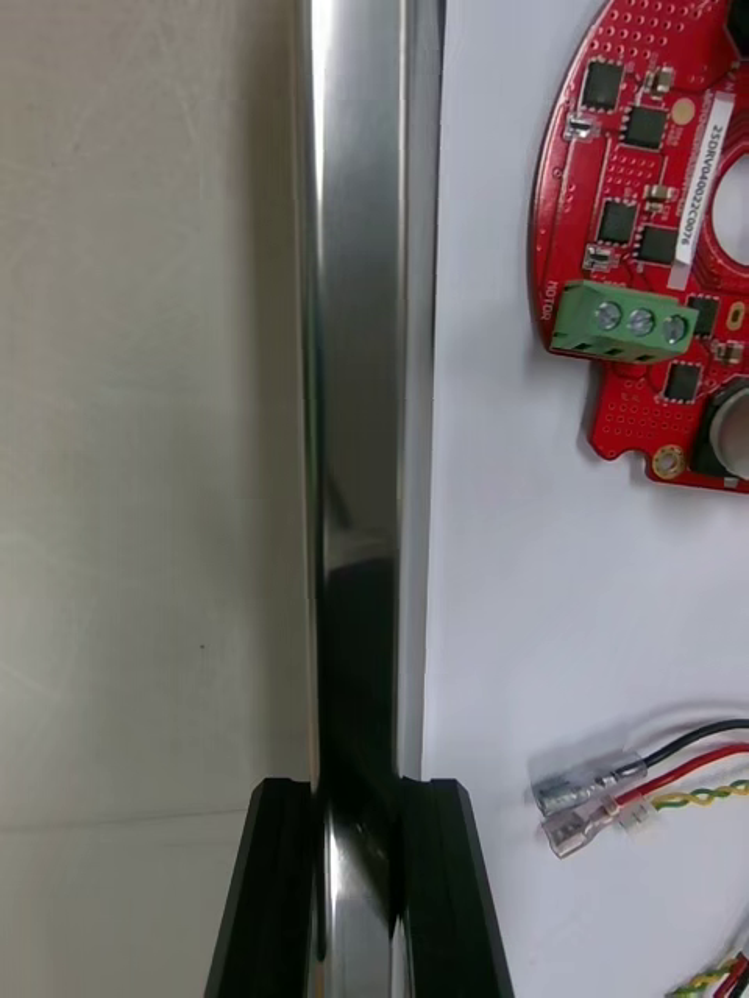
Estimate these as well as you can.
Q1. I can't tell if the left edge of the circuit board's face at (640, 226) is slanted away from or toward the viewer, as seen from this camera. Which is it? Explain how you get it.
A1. Normal (right, down, forward): [0.12, 0.28, -0.95]
Result: toward

